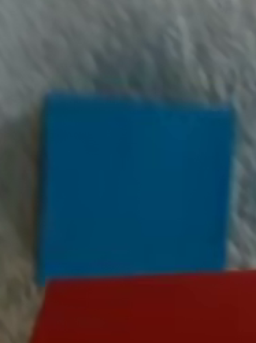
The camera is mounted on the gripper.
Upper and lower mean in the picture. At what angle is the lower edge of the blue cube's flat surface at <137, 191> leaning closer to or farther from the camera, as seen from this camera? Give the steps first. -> Normal (right, down, forward): (0.13, 0.02, -0.99)
Result: farther by 3°
